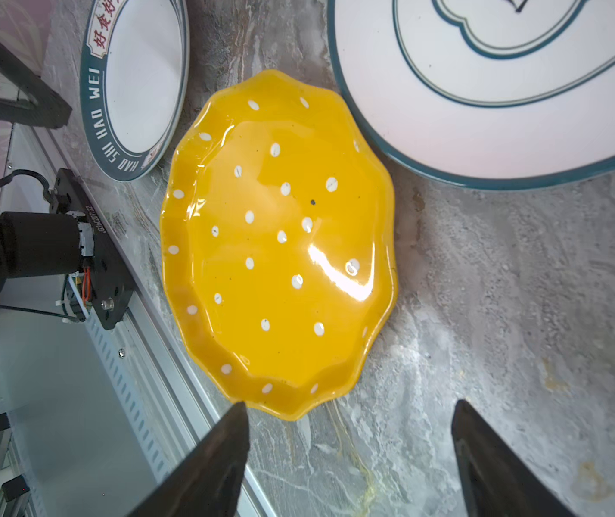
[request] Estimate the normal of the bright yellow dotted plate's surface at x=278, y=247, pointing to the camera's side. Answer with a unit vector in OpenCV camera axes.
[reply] (-0.59, 0.07, -0.80)
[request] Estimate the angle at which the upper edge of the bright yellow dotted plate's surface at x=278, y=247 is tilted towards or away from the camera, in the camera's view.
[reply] towards the camera by 3 deg
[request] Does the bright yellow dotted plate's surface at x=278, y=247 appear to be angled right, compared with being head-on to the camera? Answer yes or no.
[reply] no
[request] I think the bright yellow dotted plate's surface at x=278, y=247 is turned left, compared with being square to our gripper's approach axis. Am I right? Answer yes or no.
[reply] yes
